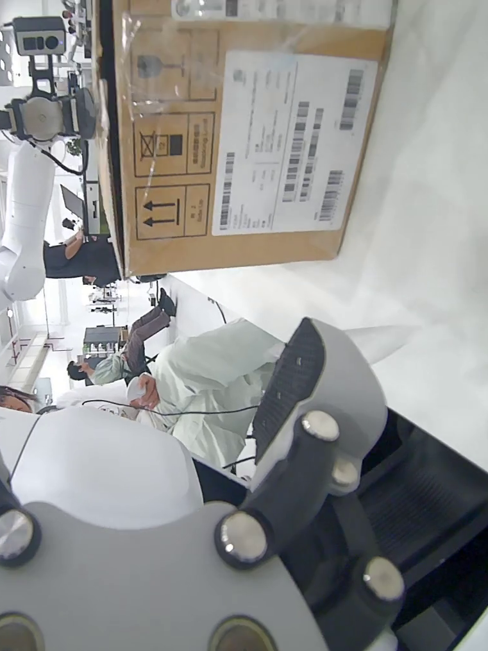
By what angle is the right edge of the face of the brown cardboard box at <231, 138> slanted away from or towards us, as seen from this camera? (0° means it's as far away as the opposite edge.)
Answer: 21° away
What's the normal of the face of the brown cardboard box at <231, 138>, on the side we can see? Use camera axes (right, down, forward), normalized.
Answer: [0.38, 0.50, -0.78]
